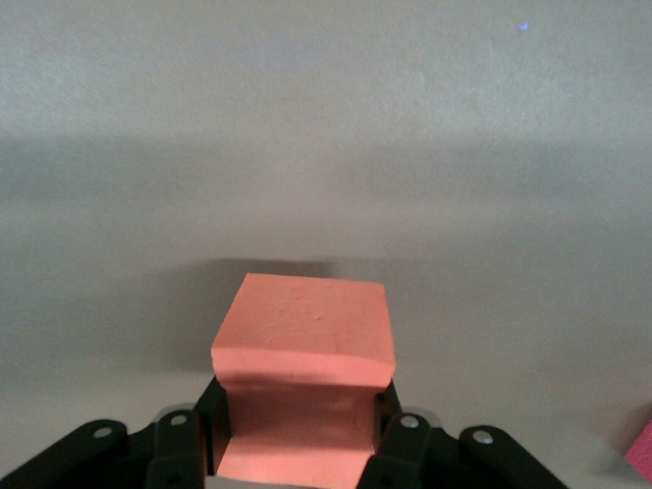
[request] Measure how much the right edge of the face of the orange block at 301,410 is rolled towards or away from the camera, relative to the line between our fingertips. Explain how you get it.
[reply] Normal (right, down, forward): (-0.04, 0.30, -0.95)
Line between the fingertips: (1.00, -0.02, -0.01)
Result: Towards by 2°
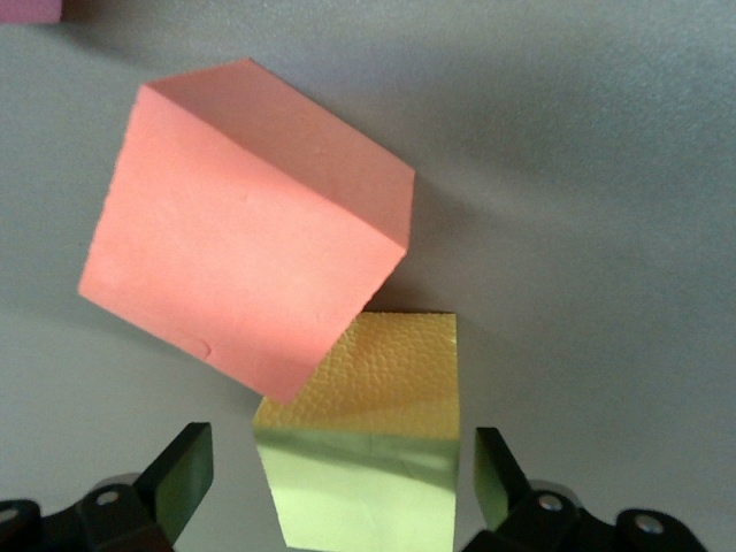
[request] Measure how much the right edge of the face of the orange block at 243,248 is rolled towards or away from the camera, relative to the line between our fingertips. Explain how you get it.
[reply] Normal (right, down, forward): (-0.12, 0.48, -0.87)
Line between the fingertips: (1.00, -0.02, -0.01)
Result: Towards by 7°
